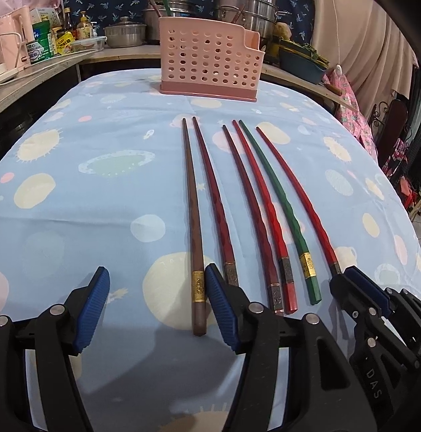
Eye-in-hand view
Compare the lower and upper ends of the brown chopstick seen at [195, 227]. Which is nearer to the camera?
The lower end
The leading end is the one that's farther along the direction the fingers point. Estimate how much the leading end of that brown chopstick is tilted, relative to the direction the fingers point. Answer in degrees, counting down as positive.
-38
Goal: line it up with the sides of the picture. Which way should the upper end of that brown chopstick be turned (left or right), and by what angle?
Turn it 4° right
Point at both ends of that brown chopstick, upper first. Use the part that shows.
[183, 118] and [199, 336]
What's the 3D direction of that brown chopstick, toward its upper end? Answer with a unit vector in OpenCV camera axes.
[-0.11, -0.80, 0.59]
